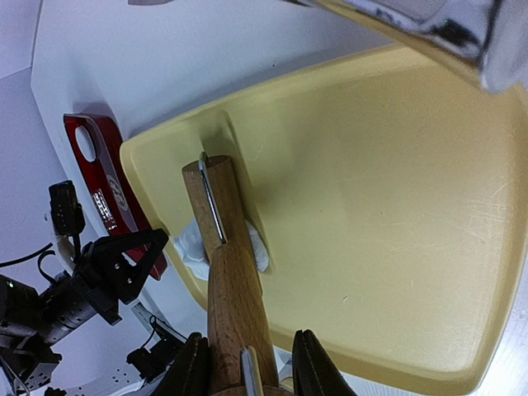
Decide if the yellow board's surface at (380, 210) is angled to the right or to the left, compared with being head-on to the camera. to the left
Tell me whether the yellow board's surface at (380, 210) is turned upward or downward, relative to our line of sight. downward
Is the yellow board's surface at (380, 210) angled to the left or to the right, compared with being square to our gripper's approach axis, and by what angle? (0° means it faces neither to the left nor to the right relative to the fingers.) to the left by 38°
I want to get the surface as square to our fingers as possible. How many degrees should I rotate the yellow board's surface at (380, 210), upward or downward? turn it upward by 11°
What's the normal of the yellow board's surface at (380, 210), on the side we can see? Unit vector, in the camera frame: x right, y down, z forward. [-0.59, 0.49, -0.64]
